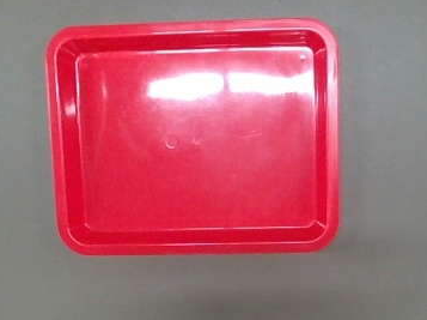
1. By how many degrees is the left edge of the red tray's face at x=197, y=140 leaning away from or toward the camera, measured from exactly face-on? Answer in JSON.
{"direction": "away", "degrees": 8}
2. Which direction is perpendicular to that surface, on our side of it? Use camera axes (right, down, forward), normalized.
(-0.10, 0.03, -0.99)
